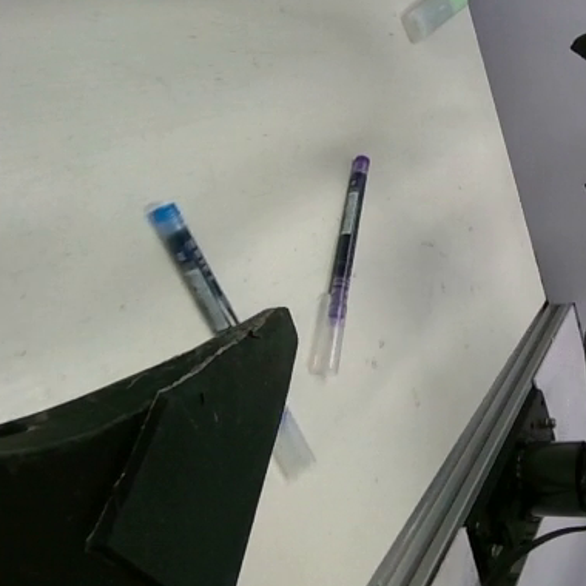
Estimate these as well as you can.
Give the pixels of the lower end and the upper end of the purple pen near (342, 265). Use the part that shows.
(321, 376) and (362, 155)
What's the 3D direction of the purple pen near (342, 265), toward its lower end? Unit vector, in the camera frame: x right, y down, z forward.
(-0.19, 0.93, -0.33)
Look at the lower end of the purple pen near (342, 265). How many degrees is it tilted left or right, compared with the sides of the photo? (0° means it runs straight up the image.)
11 degrees left
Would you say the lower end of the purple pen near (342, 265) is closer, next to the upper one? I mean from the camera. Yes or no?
yes
